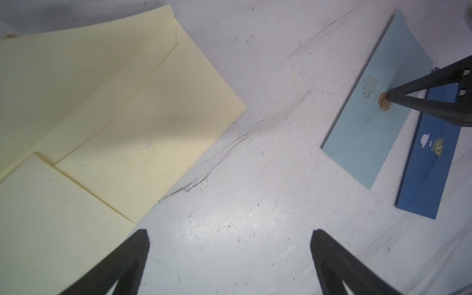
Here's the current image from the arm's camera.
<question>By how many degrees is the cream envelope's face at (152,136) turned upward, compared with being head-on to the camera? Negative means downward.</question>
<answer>-2</answer>
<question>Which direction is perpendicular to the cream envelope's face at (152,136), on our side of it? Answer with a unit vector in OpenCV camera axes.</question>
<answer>(0.26, 0.09, -0.96)</answer>
